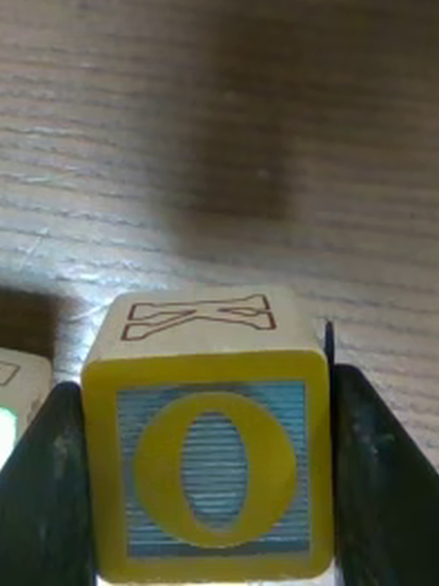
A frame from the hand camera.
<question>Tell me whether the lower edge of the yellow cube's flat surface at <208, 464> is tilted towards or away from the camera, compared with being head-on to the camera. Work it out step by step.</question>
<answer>Normal (right, down, forward): [0.05, 0.21, -0.98]
Result: away from the camera</answer>
